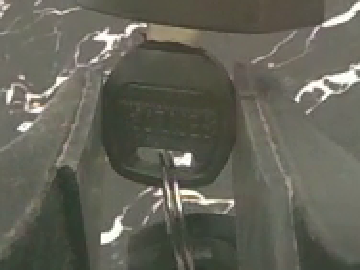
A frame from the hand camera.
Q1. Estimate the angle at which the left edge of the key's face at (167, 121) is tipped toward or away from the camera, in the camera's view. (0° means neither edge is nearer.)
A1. 19 degrees away from the camera

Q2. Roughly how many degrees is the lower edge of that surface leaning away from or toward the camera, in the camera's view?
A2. 12 degrees away from the camera

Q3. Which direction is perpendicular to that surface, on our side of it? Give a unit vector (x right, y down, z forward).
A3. (-0.30, 0.22, -0.93)

